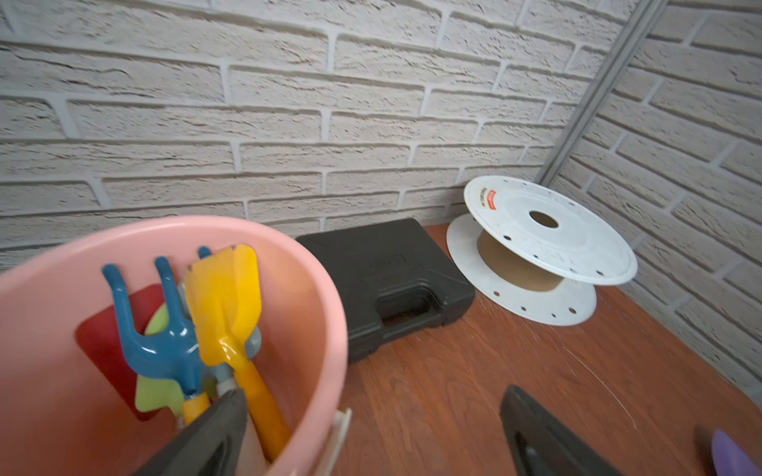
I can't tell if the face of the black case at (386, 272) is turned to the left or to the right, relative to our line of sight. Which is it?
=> to the right
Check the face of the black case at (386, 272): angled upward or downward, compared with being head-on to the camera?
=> upward
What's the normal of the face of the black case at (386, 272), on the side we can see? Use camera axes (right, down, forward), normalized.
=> x=0.15, y=-0.74, z=-0.66
